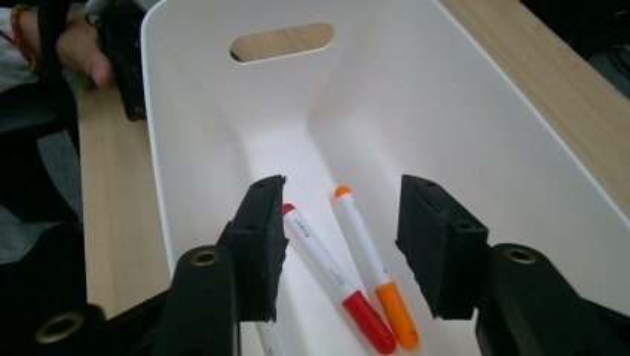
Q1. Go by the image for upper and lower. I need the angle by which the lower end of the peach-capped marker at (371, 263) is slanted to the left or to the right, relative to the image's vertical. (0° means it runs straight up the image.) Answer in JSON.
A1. {"direction": "right", "degrees": 26}

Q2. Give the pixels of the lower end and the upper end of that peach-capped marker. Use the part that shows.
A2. (413, 348) and (335, 189)

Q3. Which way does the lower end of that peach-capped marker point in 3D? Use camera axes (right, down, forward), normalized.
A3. (0.38, 0.82, -0.42)

